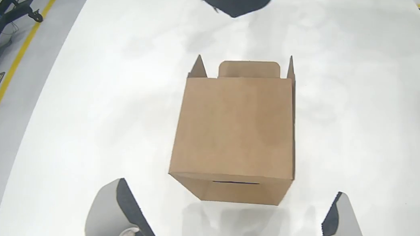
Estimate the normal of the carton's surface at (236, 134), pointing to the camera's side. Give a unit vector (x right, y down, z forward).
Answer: x=-0.19, y=-0.59, z=-0.78
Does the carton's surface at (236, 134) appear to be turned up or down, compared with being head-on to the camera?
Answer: up
